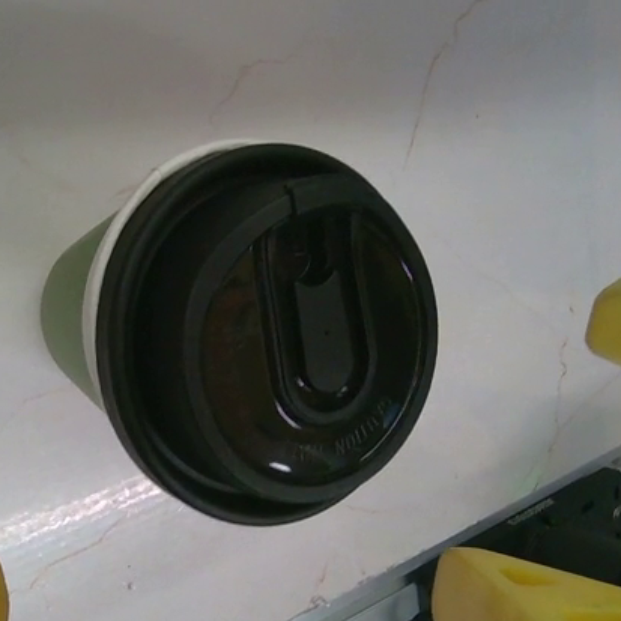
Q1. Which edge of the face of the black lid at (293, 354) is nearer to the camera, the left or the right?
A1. the left edge

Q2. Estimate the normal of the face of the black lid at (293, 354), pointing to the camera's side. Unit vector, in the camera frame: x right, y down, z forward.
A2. (0.63, 0.03, -0.78)

